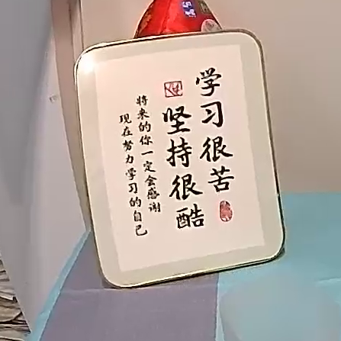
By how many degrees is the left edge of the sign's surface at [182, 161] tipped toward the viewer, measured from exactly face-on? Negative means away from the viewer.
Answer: 3
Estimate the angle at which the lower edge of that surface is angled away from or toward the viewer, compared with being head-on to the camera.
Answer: 4° toward
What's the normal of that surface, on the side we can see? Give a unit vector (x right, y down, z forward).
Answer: [0.03, -0.04, -1.00]
